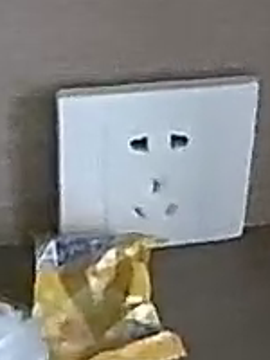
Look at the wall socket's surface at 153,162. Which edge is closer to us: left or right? the left edge
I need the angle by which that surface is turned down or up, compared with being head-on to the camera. down by 36°
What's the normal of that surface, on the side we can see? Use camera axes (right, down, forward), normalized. x=0.18, y=0.58, z=-0.79
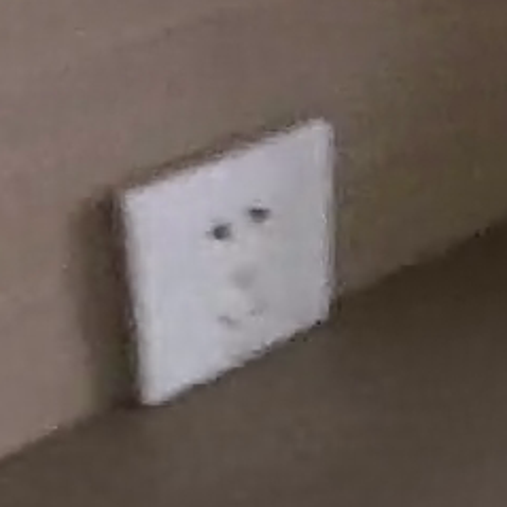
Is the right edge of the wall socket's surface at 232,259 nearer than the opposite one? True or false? false
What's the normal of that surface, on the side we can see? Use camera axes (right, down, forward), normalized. x=0.62, y=0.39, z=-0.68
